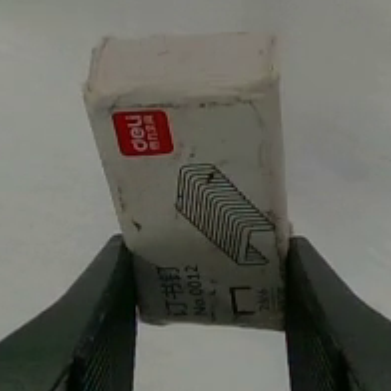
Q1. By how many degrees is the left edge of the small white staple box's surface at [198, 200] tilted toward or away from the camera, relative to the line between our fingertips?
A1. 4° away.

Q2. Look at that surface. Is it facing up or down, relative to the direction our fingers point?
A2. Up.

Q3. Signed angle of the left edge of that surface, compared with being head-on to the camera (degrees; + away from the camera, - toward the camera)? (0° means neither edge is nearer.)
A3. 7

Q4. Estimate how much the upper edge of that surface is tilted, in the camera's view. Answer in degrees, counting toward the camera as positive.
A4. 40

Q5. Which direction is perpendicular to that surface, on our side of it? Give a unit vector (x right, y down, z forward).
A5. (-0.10, 0.64, -0.76)

